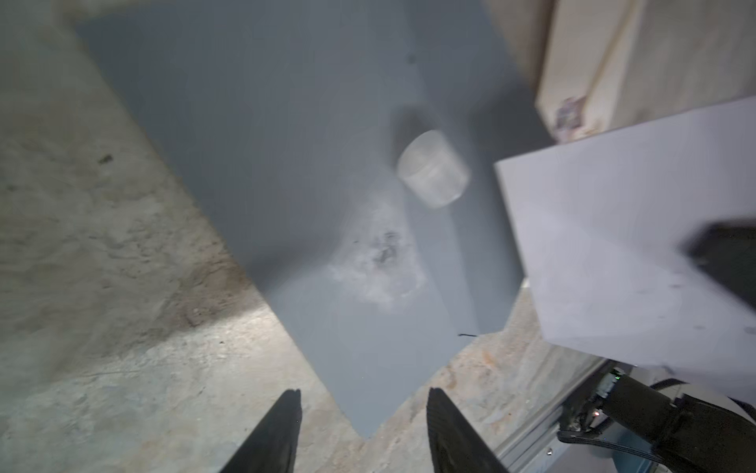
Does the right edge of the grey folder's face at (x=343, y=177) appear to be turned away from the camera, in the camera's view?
Yes
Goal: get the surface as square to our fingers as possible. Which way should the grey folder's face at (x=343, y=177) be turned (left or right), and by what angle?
Turn it 27 deg left
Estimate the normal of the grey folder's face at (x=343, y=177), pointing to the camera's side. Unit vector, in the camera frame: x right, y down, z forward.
(0.50, 0.25, -0.83)
